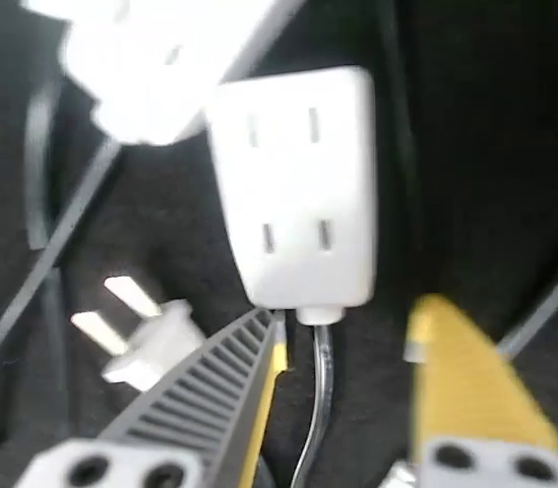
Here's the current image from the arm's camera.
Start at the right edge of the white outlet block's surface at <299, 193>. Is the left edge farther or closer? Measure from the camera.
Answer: Farther
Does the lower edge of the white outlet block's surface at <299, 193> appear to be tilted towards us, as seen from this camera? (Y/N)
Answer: N
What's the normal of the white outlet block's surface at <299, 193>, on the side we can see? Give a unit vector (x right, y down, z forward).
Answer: [-0.28, 0.40, -0.87]
